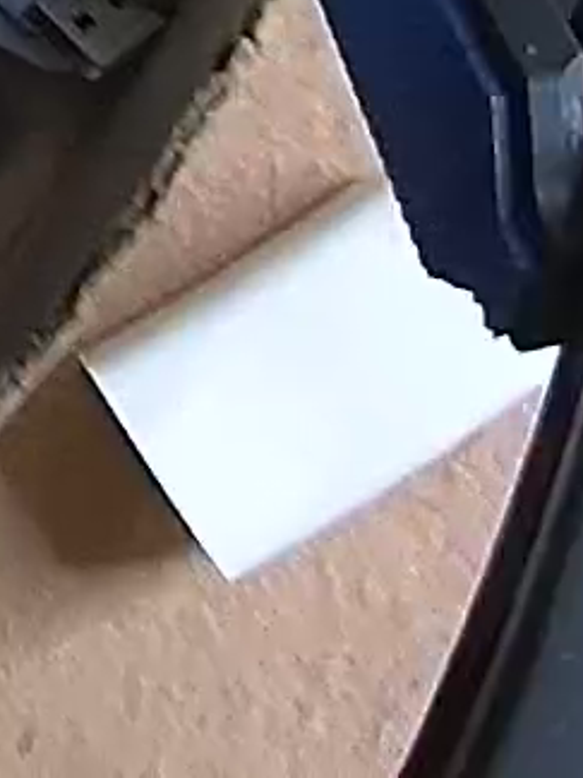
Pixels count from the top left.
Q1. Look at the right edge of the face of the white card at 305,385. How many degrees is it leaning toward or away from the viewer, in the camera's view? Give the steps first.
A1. Normal (right, down, forward): (0.20, 0.11, -0.97)
Result: away by 12°

